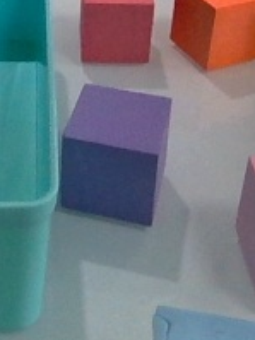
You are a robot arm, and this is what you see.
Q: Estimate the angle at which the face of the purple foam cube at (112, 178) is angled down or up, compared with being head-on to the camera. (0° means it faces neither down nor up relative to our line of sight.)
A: 44° down.
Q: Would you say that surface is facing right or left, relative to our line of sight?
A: Left.
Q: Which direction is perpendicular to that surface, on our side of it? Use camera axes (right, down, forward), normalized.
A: [-0.17, 0.67, -0.72]
